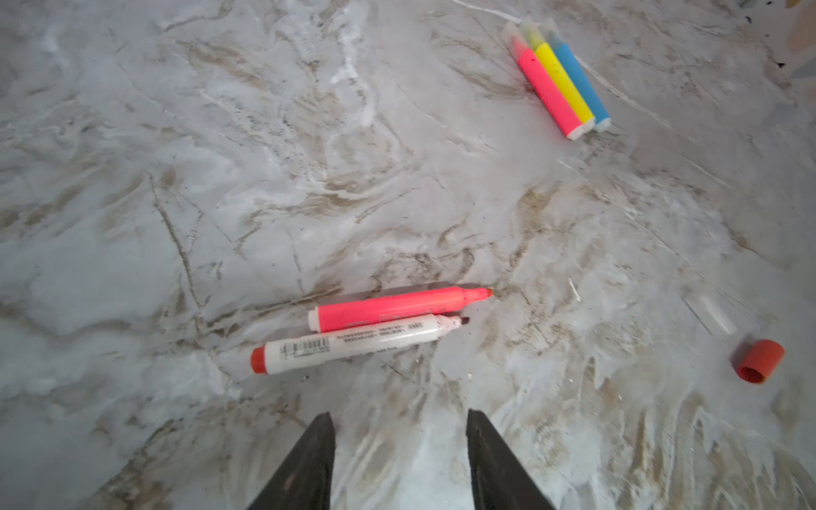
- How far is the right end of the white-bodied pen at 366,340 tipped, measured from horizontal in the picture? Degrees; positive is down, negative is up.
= -11
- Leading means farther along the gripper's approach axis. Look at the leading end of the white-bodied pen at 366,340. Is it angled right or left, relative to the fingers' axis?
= Right
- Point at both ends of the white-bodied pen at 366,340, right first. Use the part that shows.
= 468,320 and 250,363
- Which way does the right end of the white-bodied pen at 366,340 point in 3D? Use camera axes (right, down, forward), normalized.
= x=0.95, y=-0.11, z=0.29
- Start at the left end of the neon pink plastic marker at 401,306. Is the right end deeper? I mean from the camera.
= Yes
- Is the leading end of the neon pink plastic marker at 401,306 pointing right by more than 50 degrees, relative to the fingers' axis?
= Yes
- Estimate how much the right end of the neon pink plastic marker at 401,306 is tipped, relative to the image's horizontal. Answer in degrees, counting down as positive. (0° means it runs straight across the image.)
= -9
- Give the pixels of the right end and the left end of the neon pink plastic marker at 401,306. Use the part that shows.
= 492,293 and 308,320
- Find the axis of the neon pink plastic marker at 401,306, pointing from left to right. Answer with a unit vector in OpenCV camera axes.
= x=0.96, y=-0.09, z=0.27
